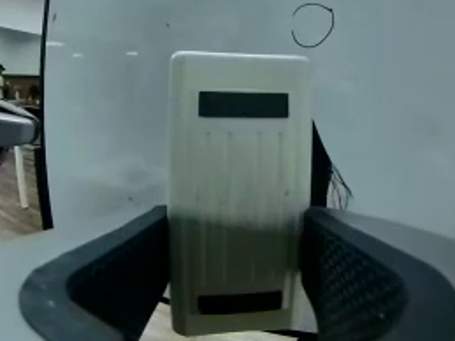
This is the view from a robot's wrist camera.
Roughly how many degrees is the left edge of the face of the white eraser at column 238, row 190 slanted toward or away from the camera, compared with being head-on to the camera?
3 degrees toward the camera.
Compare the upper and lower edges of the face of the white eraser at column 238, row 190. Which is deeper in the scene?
The lower edge.
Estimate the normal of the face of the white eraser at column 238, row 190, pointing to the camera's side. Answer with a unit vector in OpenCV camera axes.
(0.01, 0.21, -0.98)
